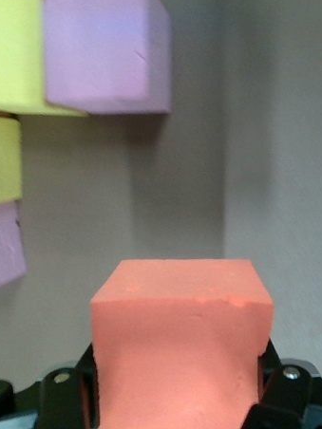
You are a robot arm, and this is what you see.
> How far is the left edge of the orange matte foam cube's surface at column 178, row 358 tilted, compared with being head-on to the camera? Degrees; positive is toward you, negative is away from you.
-1
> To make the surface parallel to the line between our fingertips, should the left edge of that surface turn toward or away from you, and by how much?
Turn it away from me by 3°.
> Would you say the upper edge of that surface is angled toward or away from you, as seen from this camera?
Toward.
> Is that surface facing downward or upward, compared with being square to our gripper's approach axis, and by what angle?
Down by 1°.
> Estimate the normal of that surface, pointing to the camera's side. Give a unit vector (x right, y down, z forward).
[-0.07, 0.16, -0.98]
